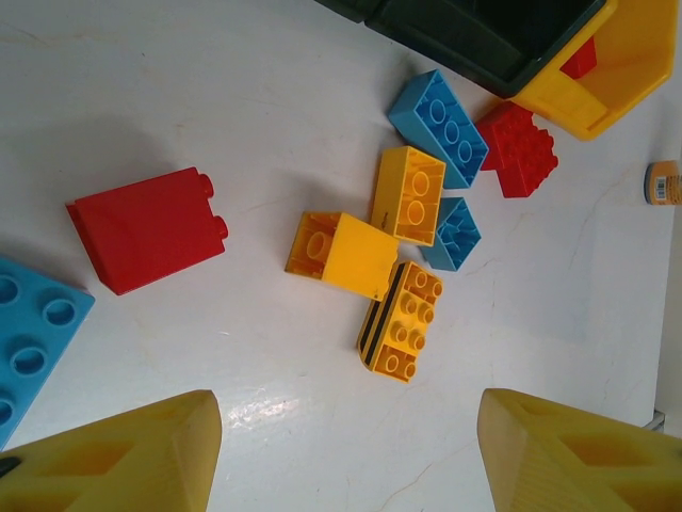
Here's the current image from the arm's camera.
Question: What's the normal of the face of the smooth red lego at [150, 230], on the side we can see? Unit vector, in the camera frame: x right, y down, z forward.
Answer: (0.61, 0.11, -0.78)

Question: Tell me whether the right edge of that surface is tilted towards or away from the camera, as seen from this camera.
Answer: away from the camera

